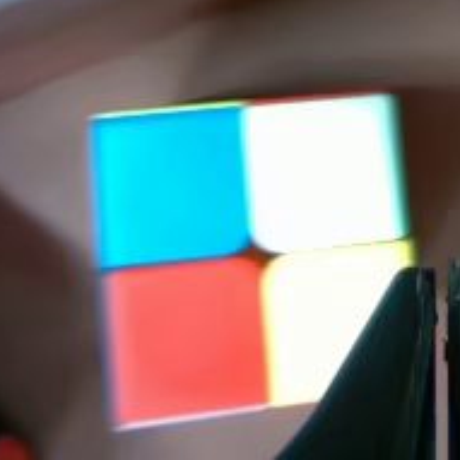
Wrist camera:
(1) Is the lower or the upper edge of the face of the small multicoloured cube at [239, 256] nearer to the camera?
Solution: The upper edge
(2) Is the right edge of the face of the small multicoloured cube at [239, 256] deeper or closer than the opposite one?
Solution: Closer
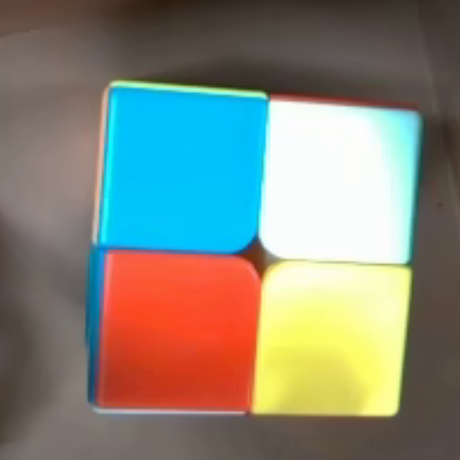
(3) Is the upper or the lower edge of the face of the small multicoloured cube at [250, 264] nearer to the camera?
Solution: The upper edge
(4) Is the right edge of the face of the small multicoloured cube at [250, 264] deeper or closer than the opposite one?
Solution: Deeper
